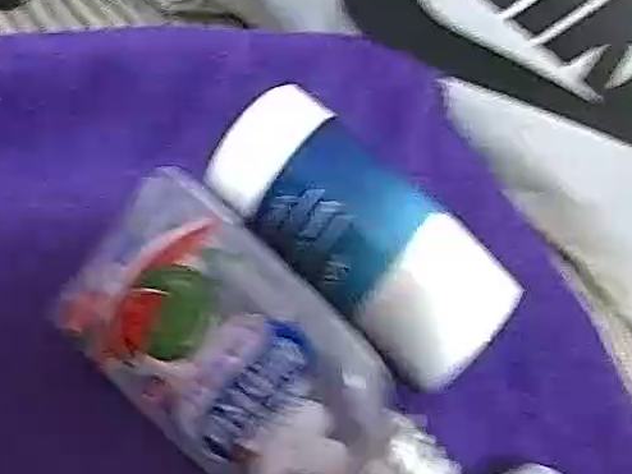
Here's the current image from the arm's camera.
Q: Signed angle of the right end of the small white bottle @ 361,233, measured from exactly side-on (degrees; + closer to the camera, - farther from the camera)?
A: 6
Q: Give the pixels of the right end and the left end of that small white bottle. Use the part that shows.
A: 478,354 and 235,122
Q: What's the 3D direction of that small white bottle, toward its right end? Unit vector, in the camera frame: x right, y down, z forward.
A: [0.74, 0.66, -0.13]
